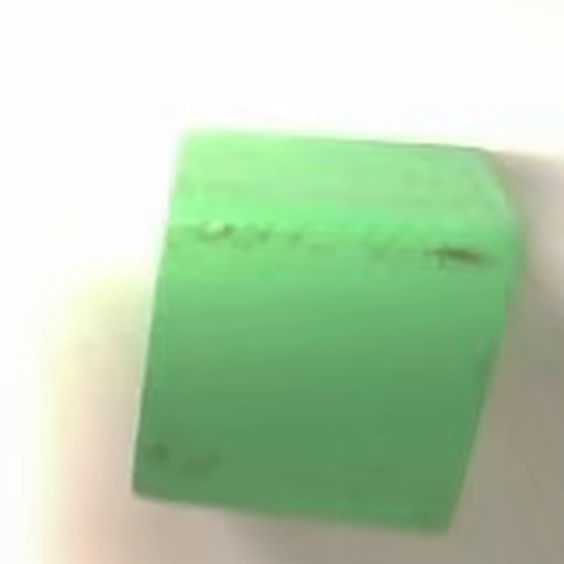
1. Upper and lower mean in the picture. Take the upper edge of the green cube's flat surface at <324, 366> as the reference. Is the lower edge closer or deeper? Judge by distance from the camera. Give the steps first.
Normal (right, down, forward): x=0.02, y=0.32, z=-0.95
Result: deeper
